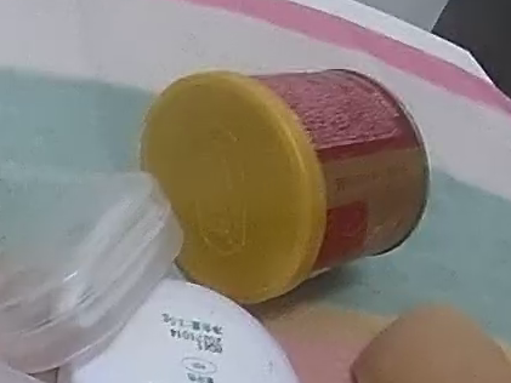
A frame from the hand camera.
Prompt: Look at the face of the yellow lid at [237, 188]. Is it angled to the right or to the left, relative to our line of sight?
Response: left

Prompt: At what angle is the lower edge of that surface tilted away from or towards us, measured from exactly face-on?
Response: 12 degrees away

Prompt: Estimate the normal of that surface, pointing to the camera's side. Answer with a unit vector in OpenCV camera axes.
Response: [-0.59, 0.16, -0.79]

